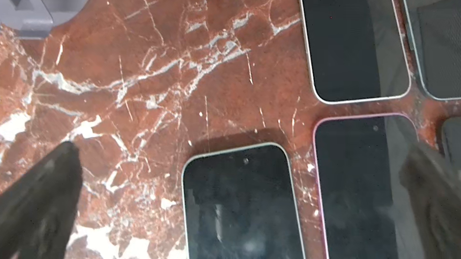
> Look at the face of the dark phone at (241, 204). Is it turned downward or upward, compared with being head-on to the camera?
Downward
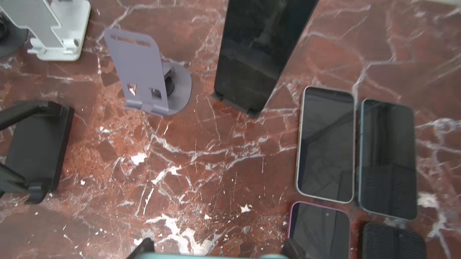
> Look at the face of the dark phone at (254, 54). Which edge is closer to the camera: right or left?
The right edge
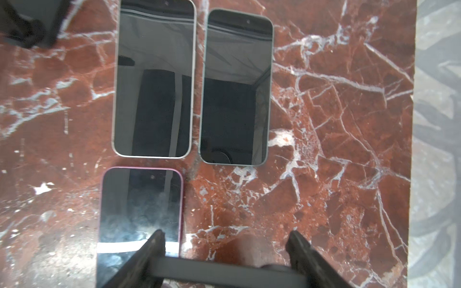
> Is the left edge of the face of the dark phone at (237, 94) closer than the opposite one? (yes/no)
Yes
